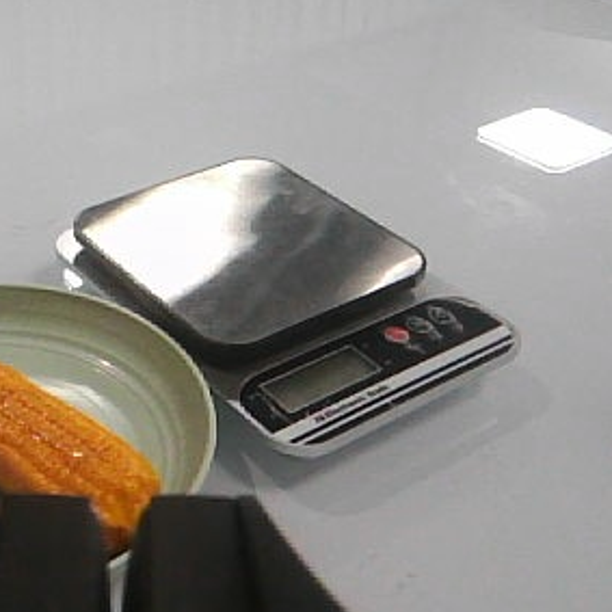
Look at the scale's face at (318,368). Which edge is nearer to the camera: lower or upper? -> lower
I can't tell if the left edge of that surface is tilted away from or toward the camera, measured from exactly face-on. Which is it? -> toward
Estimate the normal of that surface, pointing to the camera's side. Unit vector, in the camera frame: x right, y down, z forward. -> x=0.17, y=-0.76, z=-0.63
